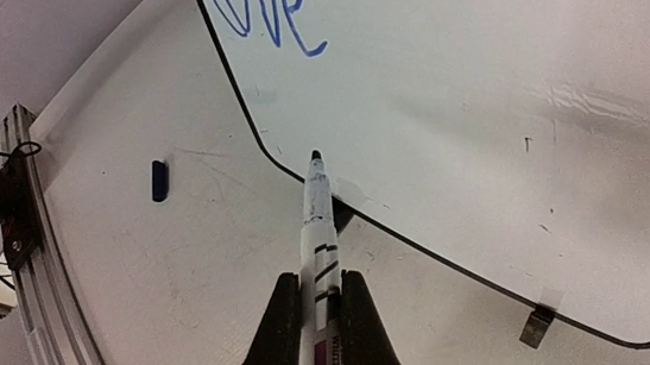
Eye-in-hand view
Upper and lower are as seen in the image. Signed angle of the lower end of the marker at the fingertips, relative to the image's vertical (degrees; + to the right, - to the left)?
2
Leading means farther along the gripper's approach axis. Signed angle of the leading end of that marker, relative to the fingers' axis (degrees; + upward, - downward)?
-1
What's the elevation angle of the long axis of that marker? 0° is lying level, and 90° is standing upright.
25 degrees
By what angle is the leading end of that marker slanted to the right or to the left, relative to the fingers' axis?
2 degrees to the left
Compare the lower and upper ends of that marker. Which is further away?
The upper end
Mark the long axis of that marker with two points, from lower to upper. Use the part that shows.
(x=323, y=364) and (x=315, y=150)
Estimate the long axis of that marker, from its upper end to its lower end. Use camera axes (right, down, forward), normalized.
[0.04, 0.63, -0.77]
